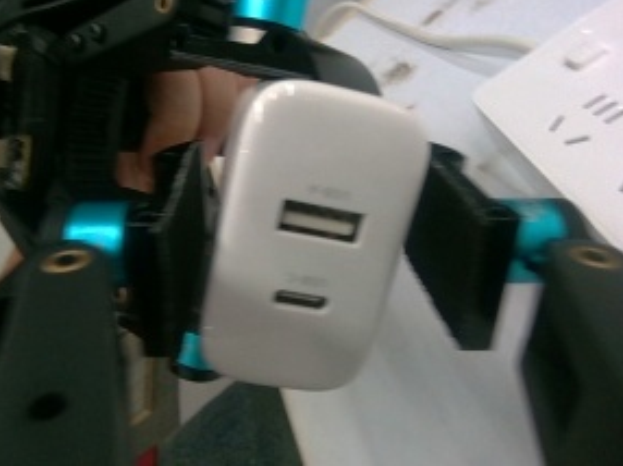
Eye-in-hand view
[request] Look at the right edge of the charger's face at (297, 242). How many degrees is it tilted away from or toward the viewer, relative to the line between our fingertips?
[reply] away from the viewer by 1 degree
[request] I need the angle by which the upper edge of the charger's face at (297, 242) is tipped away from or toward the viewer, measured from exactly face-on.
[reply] toward the viewer by 15 degrees
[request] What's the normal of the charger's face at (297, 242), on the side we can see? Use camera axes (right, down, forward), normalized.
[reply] (0.13, 0.23, -0.96)
